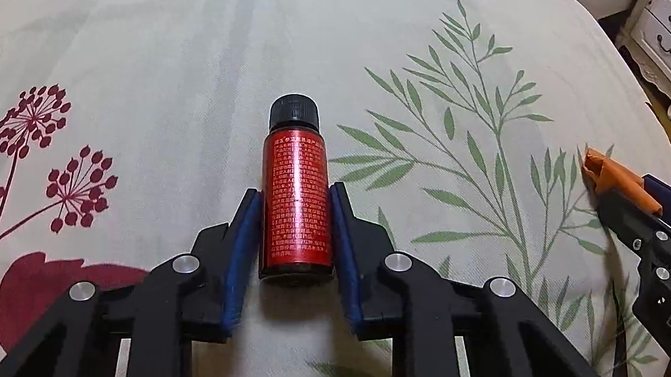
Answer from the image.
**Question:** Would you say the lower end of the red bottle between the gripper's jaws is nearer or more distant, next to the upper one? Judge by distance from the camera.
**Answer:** nearer

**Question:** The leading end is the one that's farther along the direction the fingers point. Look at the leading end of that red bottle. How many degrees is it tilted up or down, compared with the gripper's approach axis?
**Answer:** up by 30 degrees

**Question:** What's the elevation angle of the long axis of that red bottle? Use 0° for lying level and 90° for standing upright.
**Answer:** 6 degrees

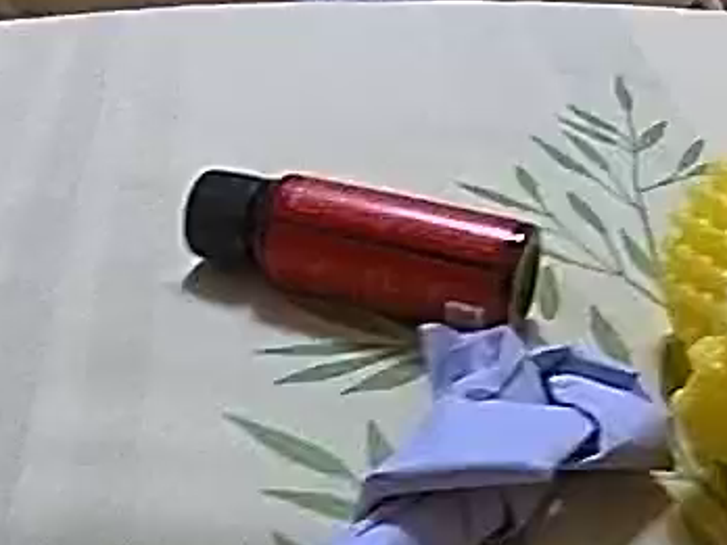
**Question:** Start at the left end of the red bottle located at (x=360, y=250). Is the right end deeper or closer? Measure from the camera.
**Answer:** closer

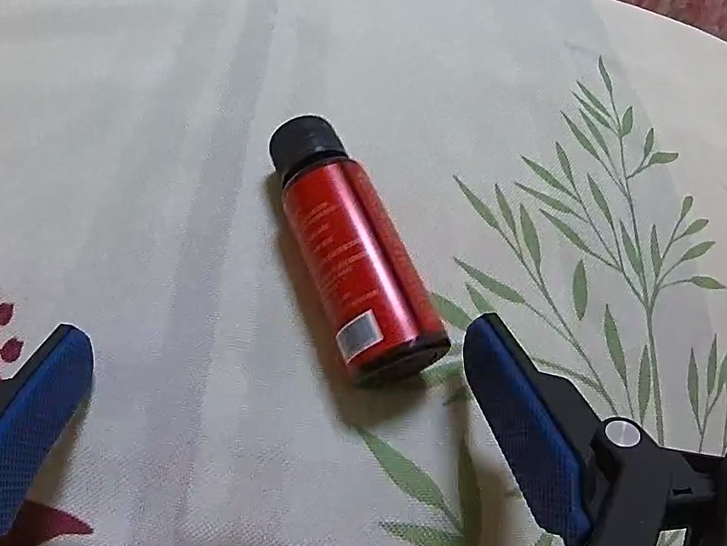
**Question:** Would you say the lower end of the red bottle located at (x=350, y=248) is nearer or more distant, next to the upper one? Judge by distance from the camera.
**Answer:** nearer

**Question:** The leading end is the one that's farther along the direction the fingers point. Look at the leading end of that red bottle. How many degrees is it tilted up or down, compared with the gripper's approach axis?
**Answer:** up by 38 degrees

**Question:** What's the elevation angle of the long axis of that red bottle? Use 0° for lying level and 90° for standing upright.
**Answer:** 1 degree

